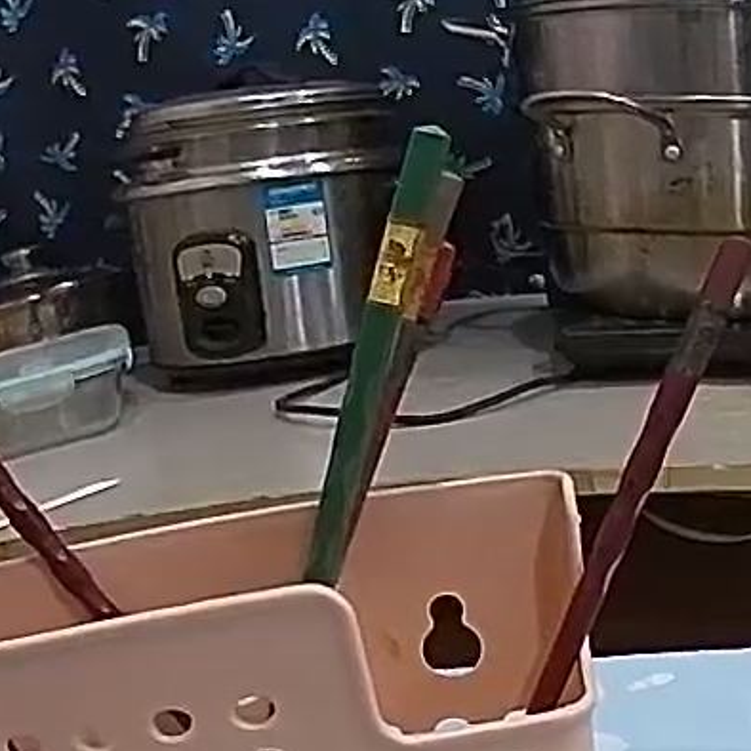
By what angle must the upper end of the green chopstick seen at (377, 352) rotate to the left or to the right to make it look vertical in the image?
Turn it 14 deg to the left.

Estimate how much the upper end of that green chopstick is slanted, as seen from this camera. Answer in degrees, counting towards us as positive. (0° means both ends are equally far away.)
11

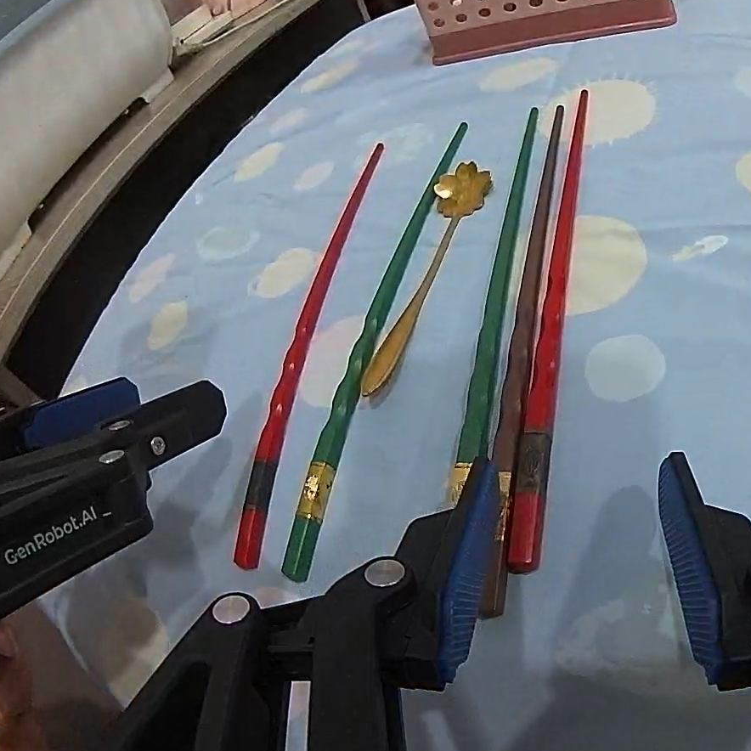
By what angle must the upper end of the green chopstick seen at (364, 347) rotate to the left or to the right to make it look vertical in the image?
Turn it 21 deg to the left.

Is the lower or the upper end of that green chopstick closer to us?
The lower end.

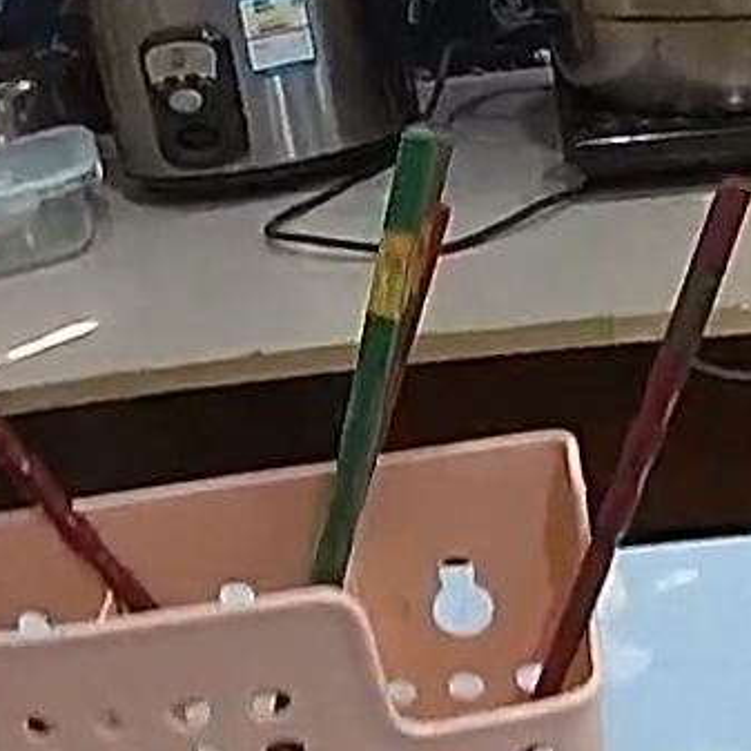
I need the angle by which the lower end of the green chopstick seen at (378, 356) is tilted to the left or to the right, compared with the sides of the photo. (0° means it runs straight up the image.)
12 deg to the left.

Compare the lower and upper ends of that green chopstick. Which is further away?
The lower end.

